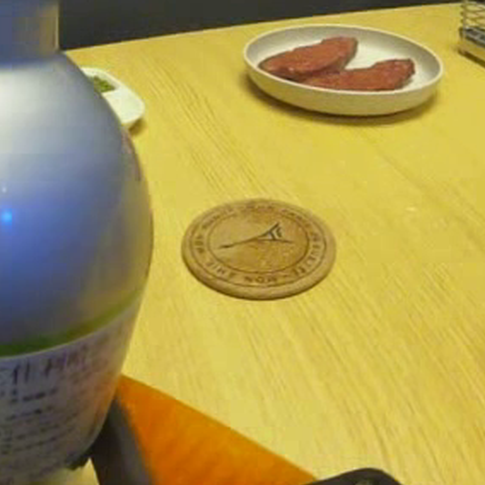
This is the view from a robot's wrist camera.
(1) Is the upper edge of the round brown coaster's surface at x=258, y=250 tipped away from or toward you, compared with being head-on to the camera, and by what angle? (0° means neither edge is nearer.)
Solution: 49° away from me
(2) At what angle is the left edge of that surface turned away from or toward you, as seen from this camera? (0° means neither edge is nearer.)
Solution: 5° toward me
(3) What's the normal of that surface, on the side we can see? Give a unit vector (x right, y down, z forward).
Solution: x=0.04, y=-0.77, z=-0.64
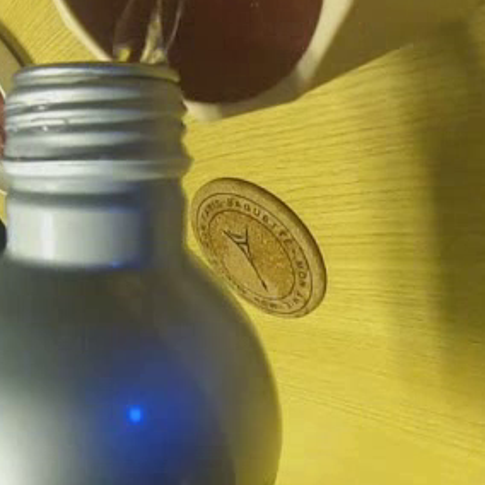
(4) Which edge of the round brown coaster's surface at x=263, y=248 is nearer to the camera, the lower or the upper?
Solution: The upper edge
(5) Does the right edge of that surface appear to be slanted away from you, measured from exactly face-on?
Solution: No
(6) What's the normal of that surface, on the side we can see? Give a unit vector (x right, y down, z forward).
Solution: x=-0.64, y=0.50, z=-0.59
